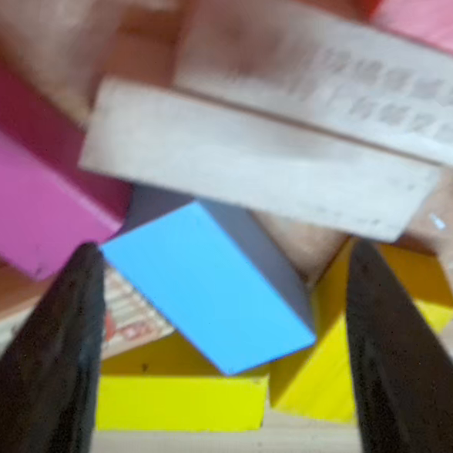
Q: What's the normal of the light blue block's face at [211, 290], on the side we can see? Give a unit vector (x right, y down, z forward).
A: x=0.03, y=0.76, z=-0.64
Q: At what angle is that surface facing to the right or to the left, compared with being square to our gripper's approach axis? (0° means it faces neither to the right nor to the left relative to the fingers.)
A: 1 degree to the right
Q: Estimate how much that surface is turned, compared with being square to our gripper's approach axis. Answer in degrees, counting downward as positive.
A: -1
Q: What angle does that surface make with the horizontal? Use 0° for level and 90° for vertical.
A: 2 degrees
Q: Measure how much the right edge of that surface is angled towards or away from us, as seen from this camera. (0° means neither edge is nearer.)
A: 1 degree away from us
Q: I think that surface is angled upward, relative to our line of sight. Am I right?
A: no
